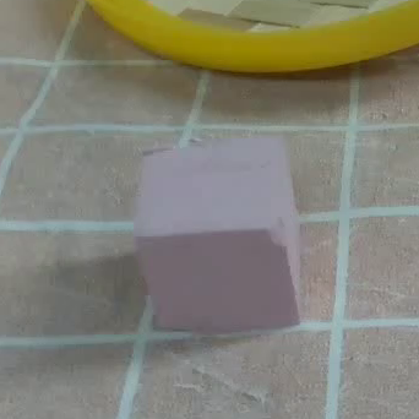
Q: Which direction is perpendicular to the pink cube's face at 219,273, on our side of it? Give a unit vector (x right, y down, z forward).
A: [-0.12, 0.67, -0.73]
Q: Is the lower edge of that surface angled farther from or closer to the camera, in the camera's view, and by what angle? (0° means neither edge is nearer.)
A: 46° farther.
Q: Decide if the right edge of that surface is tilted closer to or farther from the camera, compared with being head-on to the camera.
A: Closer.
